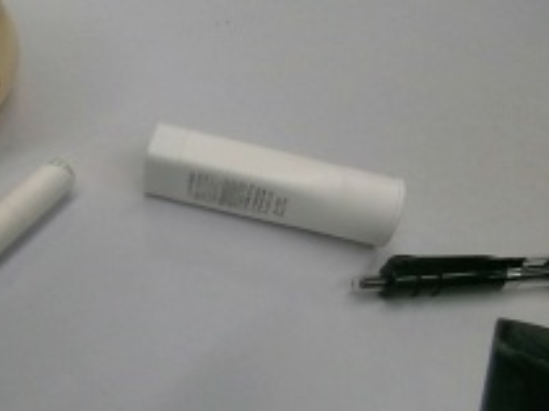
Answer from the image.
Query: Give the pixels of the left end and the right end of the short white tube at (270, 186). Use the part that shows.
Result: (147, 157) and (400, 217)
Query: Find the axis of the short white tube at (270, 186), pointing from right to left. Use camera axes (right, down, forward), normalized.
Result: (-0.97, -0.25, -0.05)
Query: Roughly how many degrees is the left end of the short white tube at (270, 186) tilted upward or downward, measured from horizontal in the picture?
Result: Upward by 13 degrees
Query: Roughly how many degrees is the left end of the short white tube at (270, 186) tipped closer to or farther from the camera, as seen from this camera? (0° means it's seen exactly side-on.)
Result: Closer to the camera by 2 degrees
